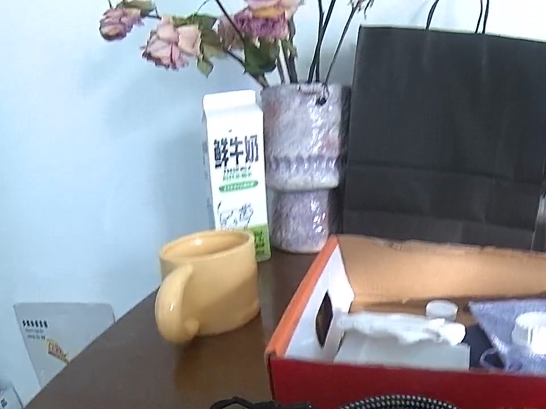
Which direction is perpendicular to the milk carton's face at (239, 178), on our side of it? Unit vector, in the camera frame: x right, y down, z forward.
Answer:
x=0.28, y=0.14, z=-0.95
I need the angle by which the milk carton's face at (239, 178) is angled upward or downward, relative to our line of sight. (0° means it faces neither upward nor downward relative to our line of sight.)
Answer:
4 degrees down
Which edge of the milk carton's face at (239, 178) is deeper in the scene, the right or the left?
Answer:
Right
